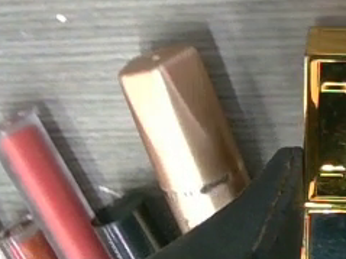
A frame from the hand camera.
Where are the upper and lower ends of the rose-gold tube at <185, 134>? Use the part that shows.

<153, 51> and <218, 217>

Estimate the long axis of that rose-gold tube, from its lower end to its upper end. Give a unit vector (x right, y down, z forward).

[-0.35, -0.90, -0.27]

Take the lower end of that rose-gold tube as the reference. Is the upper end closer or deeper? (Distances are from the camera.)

closer

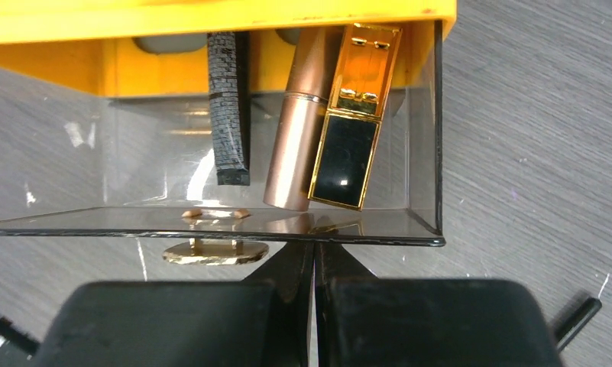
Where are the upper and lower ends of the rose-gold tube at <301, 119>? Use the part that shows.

<320, 22> and <283, 208>

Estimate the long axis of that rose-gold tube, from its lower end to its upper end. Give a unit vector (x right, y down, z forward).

[0.20, -0.97, -0.13]

